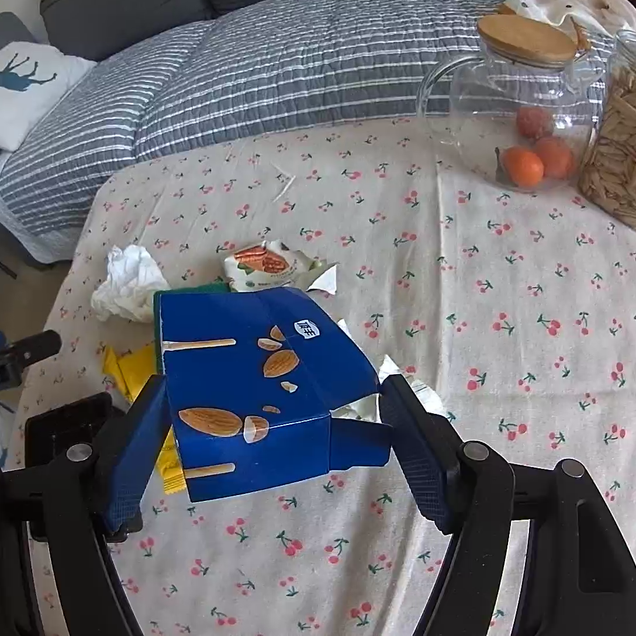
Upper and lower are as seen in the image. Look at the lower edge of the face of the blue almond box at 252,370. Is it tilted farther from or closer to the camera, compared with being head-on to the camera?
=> closer
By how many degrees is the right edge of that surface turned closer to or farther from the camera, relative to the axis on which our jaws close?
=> 3 degrees farther
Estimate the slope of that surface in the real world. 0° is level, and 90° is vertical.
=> 37 degrees
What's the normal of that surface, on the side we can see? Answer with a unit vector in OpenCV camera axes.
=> x=0.12, y=-0.83, z=-0.54
